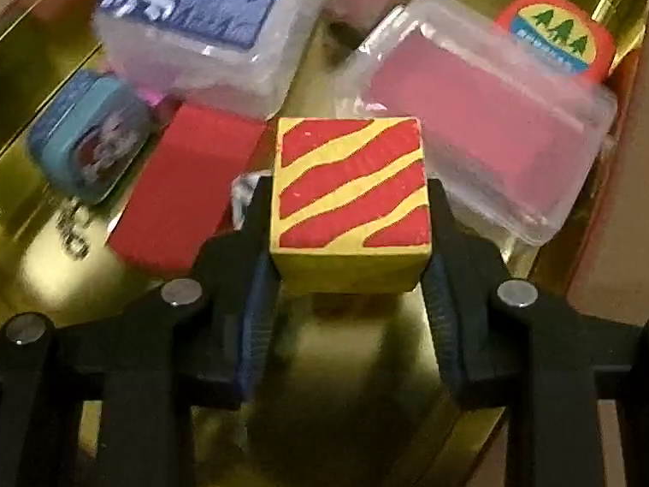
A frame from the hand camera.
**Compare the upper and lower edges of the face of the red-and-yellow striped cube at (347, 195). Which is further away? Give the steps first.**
Normal (right, down, forward): x=-0.07, y=-0.34, z=-0.94
Result: upper

